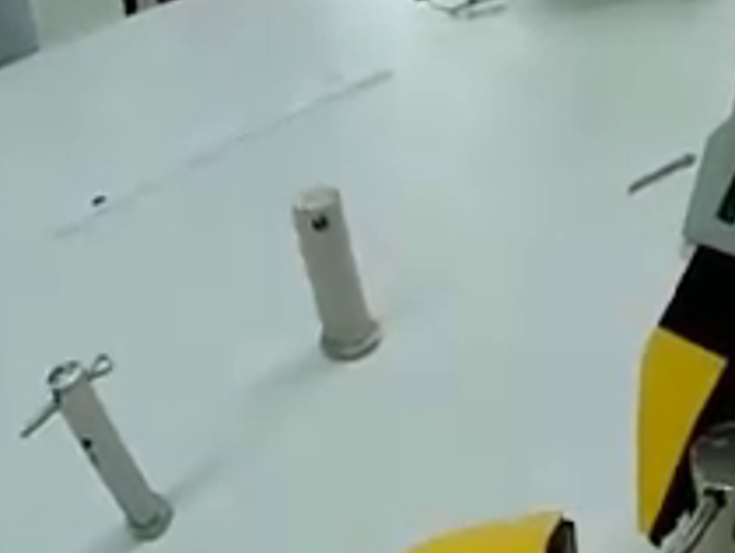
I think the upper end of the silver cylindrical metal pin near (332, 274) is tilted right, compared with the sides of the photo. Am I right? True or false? false
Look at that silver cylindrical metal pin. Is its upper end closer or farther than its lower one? closer
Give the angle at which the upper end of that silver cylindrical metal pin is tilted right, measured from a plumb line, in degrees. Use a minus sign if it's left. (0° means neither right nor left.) 0
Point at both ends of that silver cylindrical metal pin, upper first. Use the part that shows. (311, 189) and (357, 358)
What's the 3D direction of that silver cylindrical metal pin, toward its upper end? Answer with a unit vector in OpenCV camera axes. [-0.20, -0.82, -0.53]
